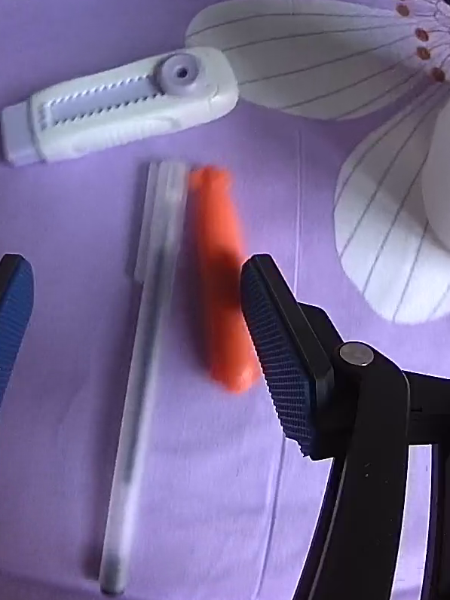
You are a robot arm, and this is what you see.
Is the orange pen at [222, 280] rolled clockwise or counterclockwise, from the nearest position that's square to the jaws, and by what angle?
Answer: 6 degrees CCW
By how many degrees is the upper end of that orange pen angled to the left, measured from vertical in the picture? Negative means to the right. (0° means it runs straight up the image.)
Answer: 6
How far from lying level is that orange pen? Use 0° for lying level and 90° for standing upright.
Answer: 3 degrees
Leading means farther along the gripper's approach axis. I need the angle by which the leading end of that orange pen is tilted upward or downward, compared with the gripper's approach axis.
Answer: 56 degrees up
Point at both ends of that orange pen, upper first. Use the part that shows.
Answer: [209, 166] and [232, 393]
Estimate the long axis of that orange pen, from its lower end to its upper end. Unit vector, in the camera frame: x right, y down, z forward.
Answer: x=-0.11, y=-0.99, z=-0.02
